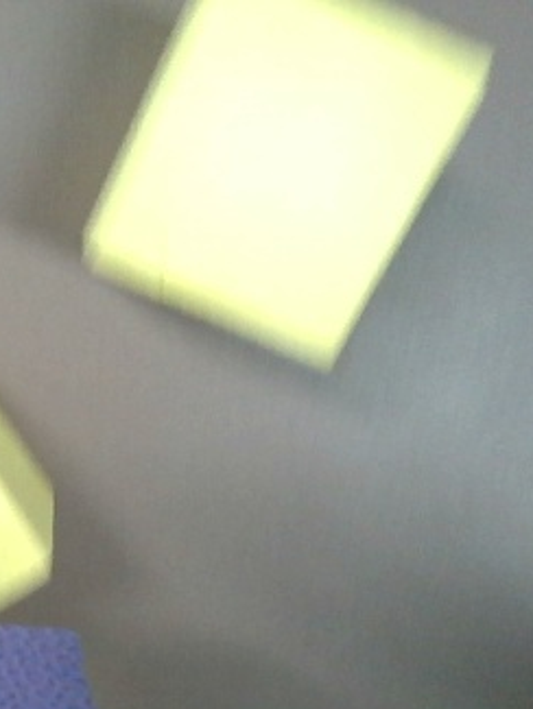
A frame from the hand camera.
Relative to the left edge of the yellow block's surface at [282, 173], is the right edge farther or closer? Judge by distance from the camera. Farther
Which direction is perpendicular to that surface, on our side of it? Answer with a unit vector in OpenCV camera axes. x=0.24, y=0.16, z=-0.96
